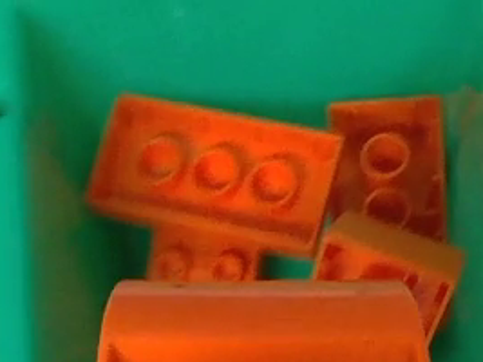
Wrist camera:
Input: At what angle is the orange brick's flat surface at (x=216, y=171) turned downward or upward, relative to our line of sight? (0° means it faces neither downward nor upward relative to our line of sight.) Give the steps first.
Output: Normal (right, down, forward): [-0.09, -0.28, -0.96]
Result: 17 deg up.
